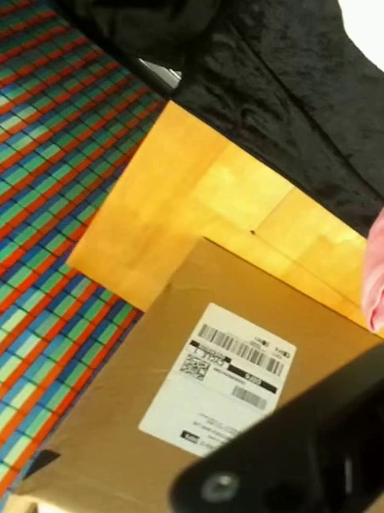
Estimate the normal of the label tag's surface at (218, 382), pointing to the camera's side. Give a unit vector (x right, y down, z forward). x=0.27, y=-0.67, z=-0.69
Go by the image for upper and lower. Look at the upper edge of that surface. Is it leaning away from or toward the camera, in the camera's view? away
